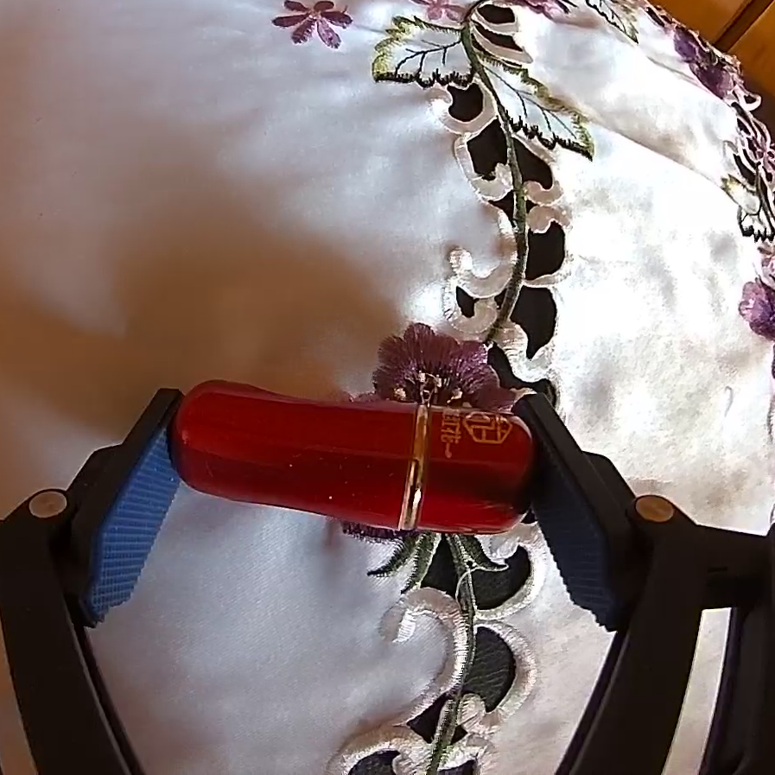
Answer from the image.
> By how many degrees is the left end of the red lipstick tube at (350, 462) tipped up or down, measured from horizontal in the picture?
up by 7 degrees
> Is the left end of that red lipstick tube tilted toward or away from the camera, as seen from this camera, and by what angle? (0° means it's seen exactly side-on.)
away by 4 degrees
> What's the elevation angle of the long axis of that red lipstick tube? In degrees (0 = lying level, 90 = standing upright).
18 degrees
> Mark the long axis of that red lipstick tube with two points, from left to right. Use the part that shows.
(170, 432) and (532, 476)
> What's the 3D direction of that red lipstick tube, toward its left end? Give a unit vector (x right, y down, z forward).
x=-0.99, y=-0.11, z=0.01
